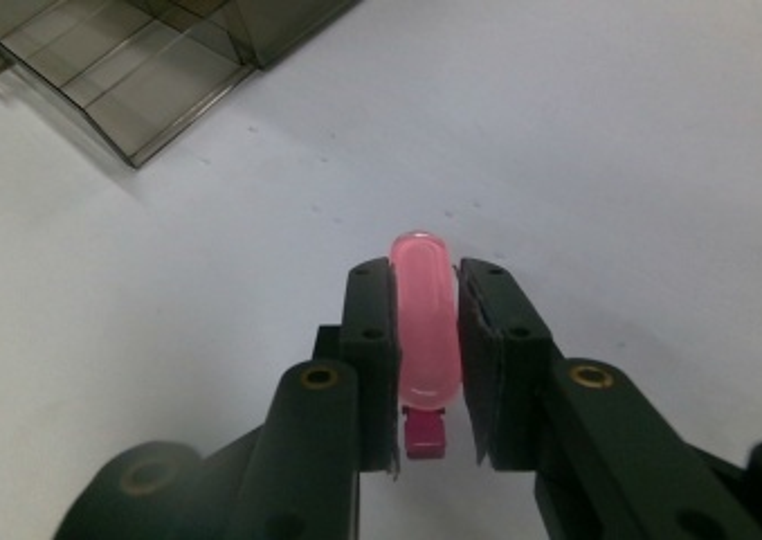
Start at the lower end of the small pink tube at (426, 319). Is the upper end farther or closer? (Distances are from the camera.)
farther

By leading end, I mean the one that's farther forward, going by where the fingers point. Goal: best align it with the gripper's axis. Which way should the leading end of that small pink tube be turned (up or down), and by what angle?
turn it 41 deg down

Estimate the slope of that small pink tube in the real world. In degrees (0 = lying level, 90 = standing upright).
0 deg

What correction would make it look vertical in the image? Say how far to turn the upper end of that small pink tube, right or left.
turn it 5 deg right

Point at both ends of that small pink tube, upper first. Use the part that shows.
(418, 232) and (433, 410)

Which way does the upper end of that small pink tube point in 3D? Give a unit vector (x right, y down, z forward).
x=-0.03, y=-0.86, z=0.52

